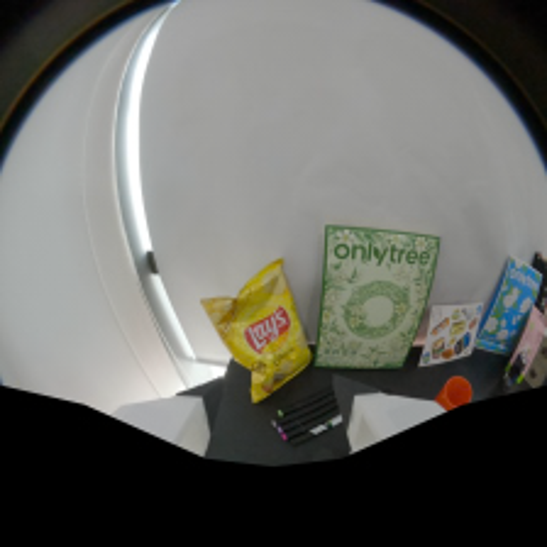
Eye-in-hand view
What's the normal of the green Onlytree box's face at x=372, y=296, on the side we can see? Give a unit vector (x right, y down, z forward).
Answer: x=-0.20, y=0.35, z=-0.92
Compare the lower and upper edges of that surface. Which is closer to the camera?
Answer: Upper
